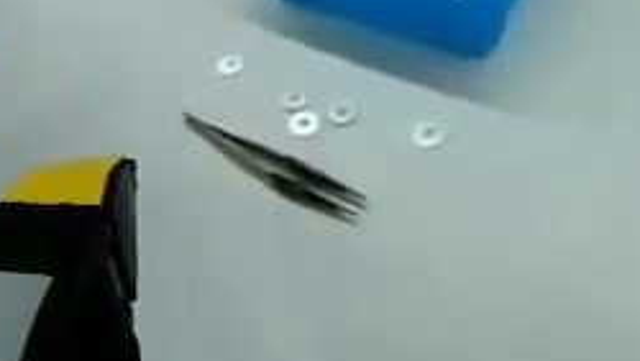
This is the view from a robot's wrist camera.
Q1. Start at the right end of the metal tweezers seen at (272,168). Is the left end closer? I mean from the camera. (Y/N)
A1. N

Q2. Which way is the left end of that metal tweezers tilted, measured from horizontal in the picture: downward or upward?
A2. up

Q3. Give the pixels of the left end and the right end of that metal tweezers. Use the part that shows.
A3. (183,117) and (365,213)

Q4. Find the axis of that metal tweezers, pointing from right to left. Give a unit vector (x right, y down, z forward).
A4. x=-0.81, y=-0.39, z=0.44

